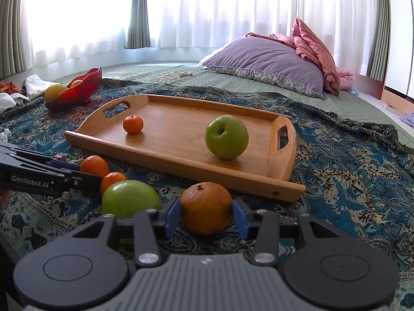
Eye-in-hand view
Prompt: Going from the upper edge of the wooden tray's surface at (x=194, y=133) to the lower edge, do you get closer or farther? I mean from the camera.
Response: Closer.

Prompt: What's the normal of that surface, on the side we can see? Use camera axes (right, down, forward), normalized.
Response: (0.05, -0.84, -0.54)

